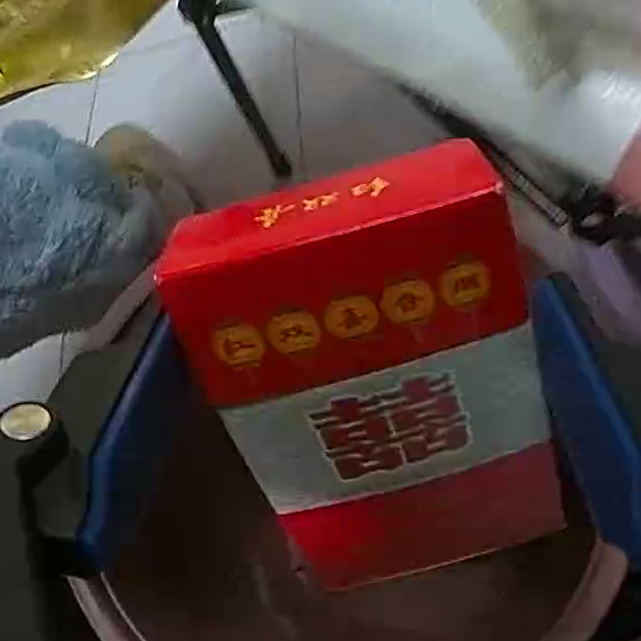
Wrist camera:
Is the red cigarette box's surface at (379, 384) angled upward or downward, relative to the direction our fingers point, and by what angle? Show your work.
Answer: Normal (right, down, forward): [0.01, 0.54, -0.84]
Fingers: [0.06, -0.52, 0.85]
Result: 1° downward
